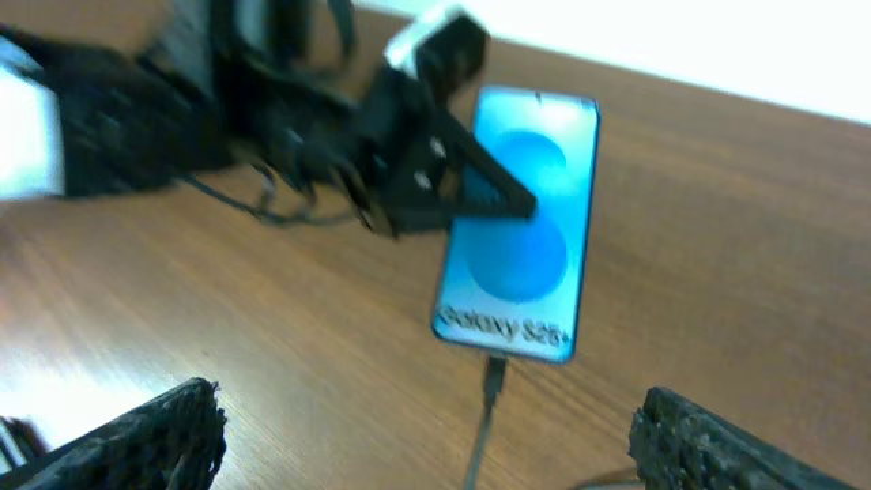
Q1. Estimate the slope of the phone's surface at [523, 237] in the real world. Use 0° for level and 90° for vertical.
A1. 18 degrees

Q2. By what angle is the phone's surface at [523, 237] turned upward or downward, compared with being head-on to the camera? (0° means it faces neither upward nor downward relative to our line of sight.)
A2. upward by 18 degrees

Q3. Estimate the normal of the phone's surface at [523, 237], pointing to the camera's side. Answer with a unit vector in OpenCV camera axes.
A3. (-0.03, -0.30, -0.95)

